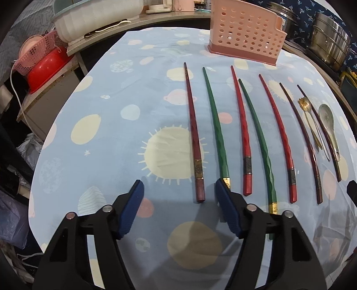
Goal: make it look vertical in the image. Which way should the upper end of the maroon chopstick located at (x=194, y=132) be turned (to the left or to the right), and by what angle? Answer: turn it to the right by 7°
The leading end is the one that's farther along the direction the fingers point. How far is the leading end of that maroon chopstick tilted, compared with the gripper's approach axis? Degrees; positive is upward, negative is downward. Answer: 45
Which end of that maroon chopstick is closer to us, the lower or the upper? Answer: the lower end
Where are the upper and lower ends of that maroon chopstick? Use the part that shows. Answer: (x=184, y=62) and (x=200, y=203)
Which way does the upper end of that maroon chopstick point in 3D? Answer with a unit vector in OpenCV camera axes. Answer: (-0.03, -0.87, 0.49)
